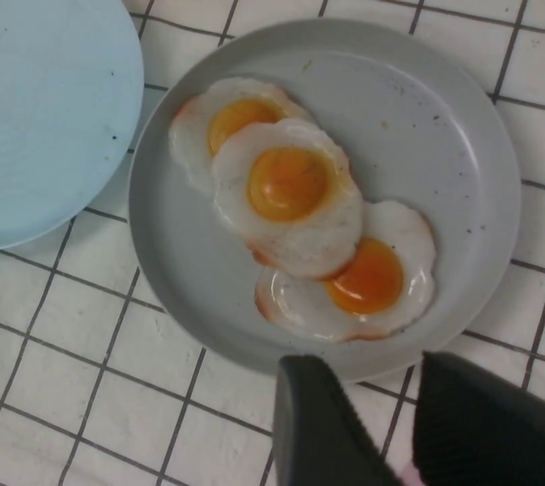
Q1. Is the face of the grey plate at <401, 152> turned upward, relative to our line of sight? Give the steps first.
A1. Normal (right, down, forward): (-0.01, -0.21, -0.98)
Result: Yes.

